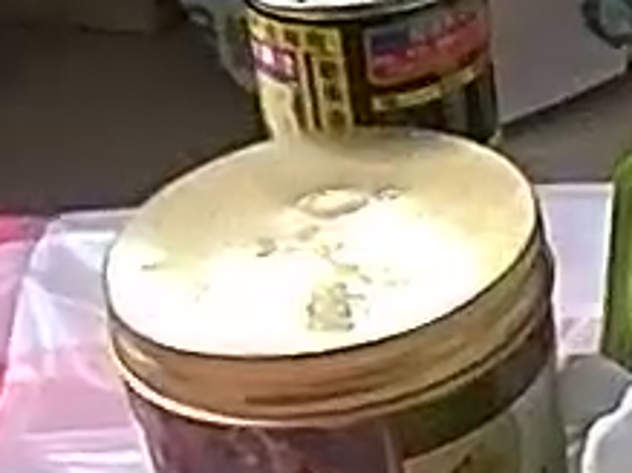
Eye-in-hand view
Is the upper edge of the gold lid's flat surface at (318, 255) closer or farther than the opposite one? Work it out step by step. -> Normal (right, down, forward): (-0.16, -0.84, -0.52)
Result: Farther.
